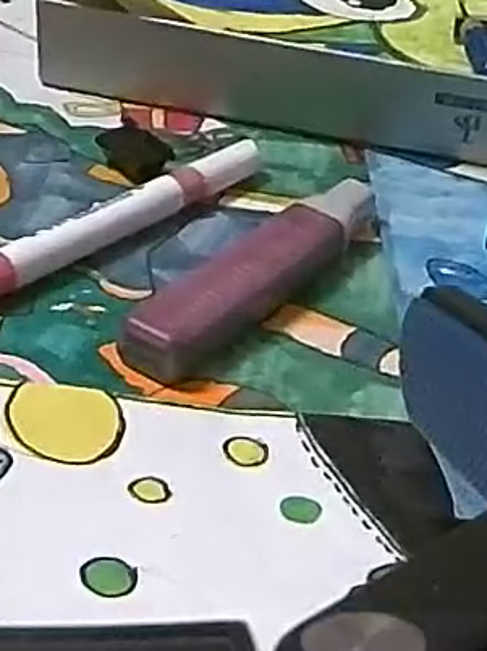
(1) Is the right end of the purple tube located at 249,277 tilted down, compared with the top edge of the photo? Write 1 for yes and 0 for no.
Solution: 0
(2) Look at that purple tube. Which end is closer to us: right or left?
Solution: the left end
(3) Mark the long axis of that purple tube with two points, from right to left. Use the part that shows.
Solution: 370,190 and 127,360
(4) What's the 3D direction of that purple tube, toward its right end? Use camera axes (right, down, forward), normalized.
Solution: (0.60, -0.43, 0.68)
